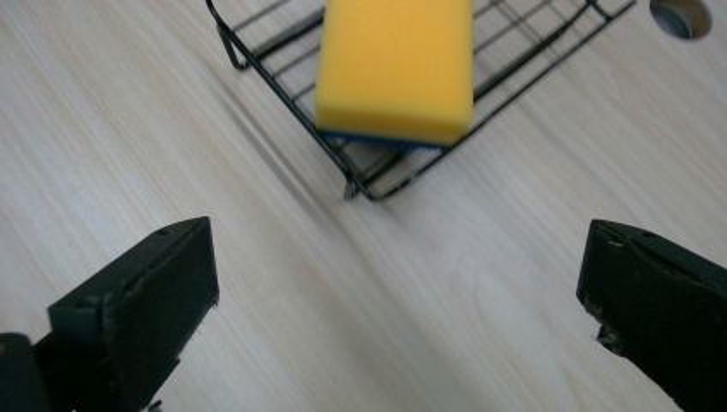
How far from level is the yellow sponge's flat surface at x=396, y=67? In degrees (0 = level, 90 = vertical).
3 degrees
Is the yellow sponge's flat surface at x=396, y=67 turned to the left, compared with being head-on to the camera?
no
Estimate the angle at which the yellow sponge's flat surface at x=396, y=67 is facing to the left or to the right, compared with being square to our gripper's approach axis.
right by 5 degrees
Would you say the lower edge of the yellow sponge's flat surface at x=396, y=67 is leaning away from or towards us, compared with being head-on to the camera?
towards
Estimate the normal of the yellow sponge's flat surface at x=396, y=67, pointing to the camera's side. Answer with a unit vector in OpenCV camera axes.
x=0.09, y=-0.21, z=-0.97
